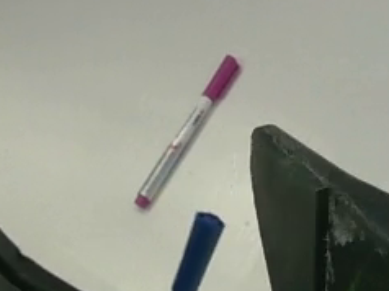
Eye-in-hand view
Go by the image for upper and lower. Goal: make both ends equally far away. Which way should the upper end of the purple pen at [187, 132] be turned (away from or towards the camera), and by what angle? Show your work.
Ends: upper [235, 58]; lower [138, 207]
Axis, lower to upper (right, down, forward): (0.52, -0.81, 0.28)
Result: turn it 17 deg towards the camera

